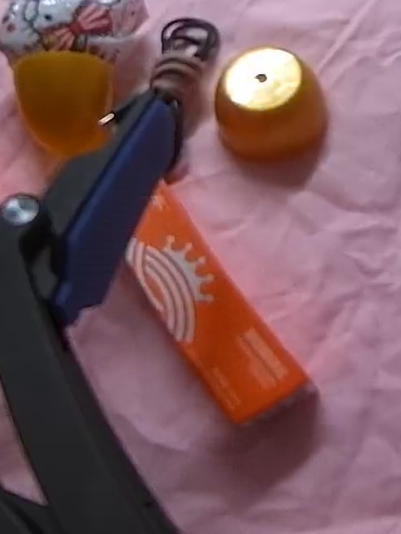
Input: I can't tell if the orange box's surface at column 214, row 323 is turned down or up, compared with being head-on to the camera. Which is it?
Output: up
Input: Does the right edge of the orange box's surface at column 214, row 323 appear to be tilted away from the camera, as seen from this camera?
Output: no
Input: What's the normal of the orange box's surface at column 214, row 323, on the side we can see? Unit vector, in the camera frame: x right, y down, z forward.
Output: [-0.25, -0.30, -0.92]
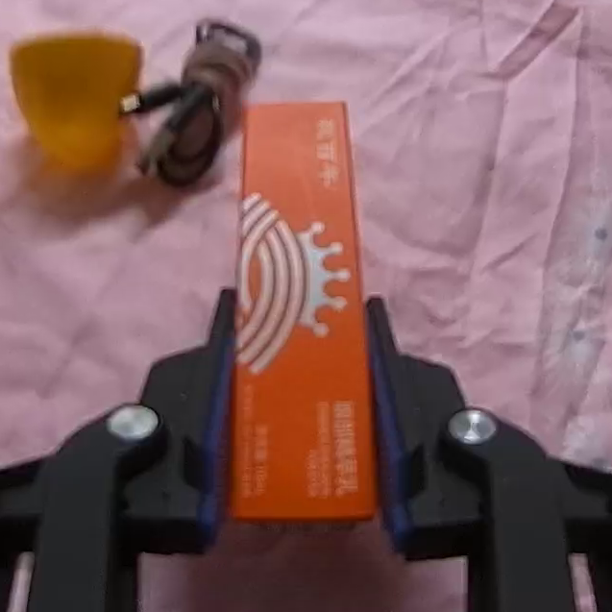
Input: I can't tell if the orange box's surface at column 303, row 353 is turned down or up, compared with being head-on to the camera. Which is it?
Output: up
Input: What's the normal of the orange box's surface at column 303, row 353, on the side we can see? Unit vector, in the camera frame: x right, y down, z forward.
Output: [-0.05, -0.44, -0.90]
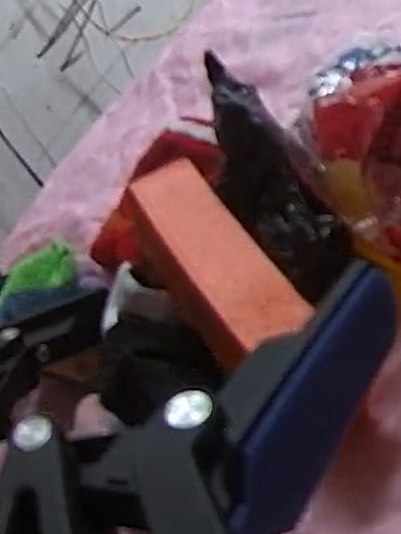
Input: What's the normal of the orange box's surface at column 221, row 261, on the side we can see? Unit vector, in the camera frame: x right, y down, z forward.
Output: [-0.11, -0.65, -0.75]
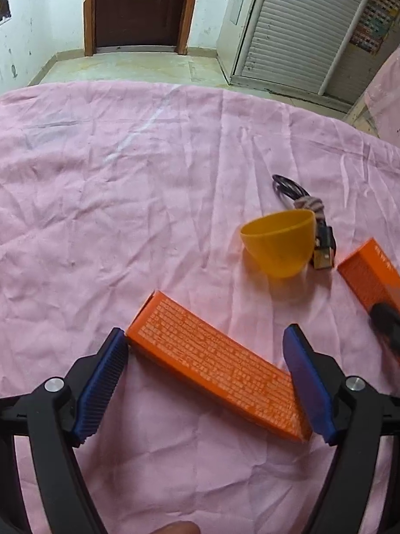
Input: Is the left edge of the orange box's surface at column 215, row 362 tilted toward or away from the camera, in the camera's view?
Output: toward
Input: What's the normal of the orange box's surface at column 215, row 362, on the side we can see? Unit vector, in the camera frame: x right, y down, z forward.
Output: [0.23, -0.52, -0.82]
